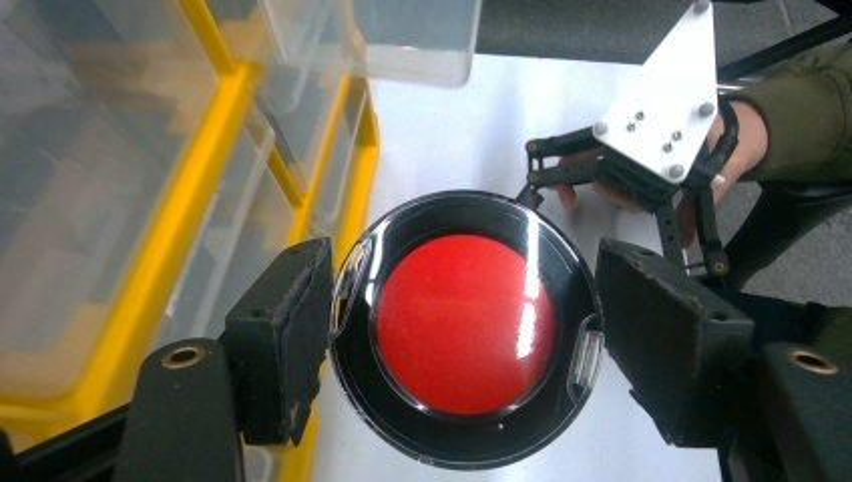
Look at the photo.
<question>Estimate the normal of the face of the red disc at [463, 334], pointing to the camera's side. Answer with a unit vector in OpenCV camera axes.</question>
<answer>x=-0.02, y=-0.14, z=-0.99</answer>
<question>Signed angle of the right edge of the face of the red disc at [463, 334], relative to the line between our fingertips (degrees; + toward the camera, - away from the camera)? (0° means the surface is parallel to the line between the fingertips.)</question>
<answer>1</answer>
